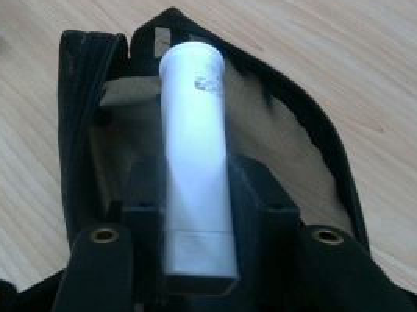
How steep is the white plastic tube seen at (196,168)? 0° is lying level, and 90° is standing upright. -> 2 deg
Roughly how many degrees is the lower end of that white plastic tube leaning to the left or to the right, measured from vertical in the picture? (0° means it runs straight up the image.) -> 2 deg right
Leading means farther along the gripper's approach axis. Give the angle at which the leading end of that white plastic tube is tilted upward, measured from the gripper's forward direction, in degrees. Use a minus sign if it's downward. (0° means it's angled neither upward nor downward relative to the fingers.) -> 43
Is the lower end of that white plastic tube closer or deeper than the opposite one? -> Closer
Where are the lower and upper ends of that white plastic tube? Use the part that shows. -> (201,294) and (191,42)
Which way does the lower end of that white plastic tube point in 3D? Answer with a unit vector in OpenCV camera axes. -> (0.05, 0.86, -0.51)
